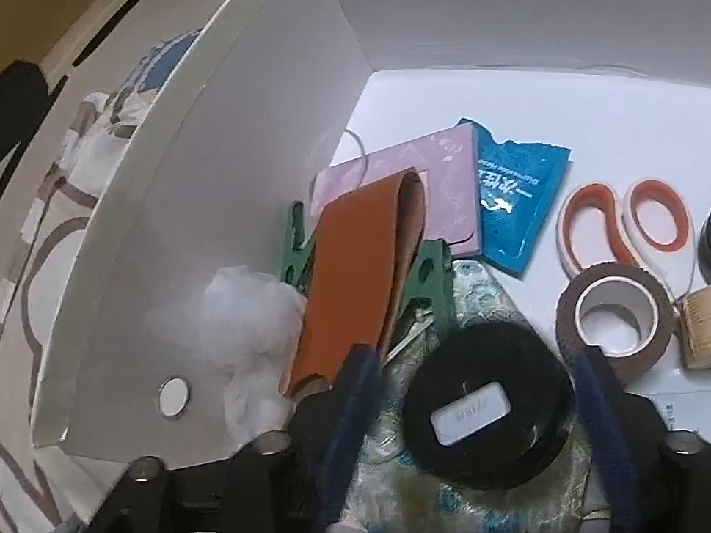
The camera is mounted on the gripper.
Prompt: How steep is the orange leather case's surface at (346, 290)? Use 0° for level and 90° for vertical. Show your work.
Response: Normal (right, down, forward): (-0.52, -0.44, -0.73)
Up: (-0.39, -0.40, -0.83)
Result: 10 degrees.

